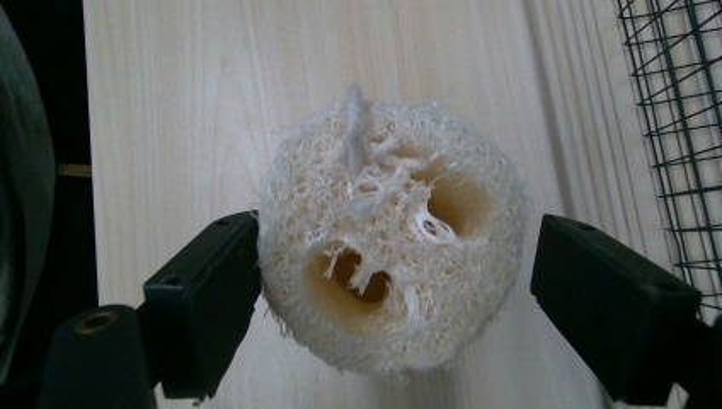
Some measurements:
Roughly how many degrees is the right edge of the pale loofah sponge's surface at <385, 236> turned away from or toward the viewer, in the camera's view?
4 degrees away

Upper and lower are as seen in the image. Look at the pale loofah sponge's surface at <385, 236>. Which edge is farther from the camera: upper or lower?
lower

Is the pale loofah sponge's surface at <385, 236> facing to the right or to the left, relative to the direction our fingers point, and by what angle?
0 degrees

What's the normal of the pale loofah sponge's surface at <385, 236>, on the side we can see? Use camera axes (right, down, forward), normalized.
(0.01, 0.09, -1.00)

